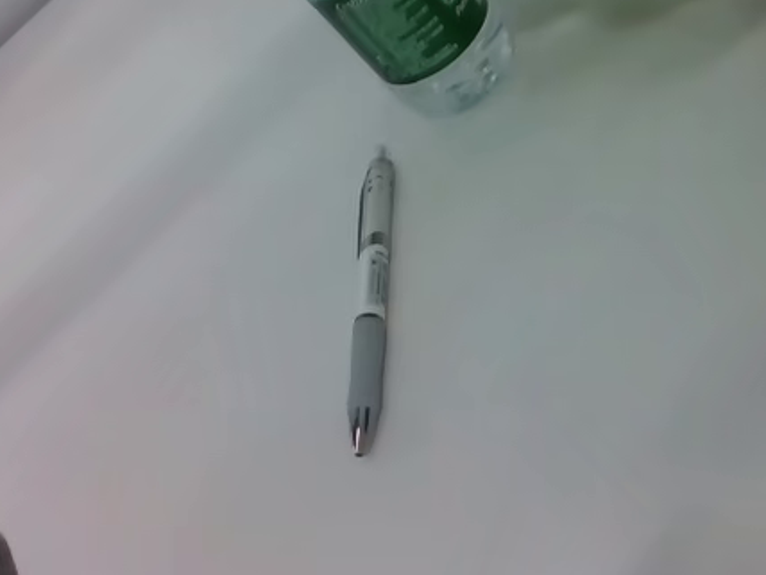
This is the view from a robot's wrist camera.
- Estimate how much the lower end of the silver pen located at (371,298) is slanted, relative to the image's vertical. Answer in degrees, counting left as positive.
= 3
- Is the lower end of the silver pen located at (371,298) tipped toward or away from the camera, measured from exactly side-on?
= Toward
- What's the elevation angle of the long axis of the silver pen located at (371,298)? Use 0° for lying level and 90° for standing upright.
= 0°
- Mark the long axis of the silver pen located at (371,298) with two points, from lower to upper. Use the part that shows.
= (362,455) and (379,147)
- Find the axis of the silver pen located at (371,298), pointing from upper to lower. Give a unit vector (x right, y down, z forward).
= x=-0.03, y=0.79, z=-0.61
